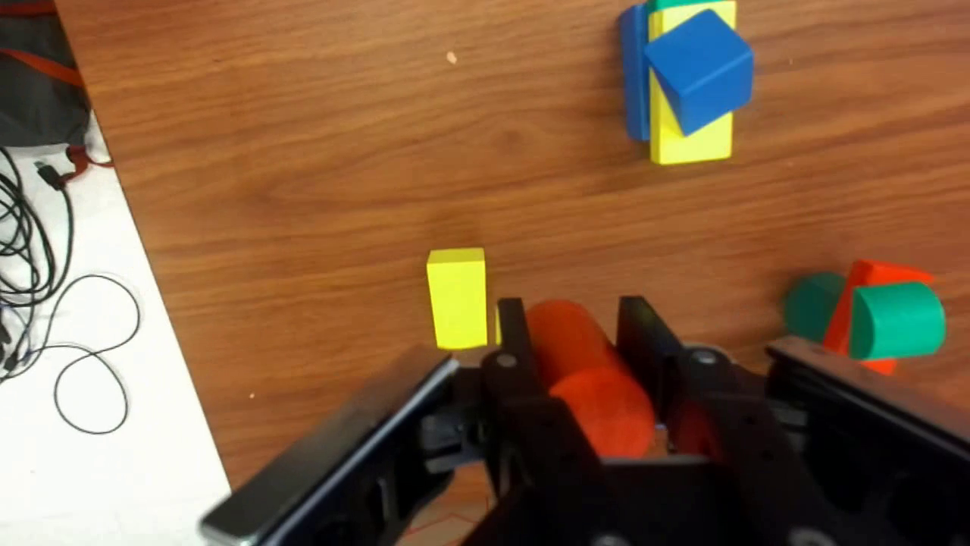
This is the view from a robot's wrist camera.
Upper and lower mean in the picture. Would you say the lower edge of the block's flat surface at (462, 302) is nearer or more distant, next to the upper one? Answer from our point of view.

more distant

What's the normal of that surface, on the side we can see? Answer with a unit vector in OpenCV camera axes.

x=0.03, y=0.55, z=-0.83

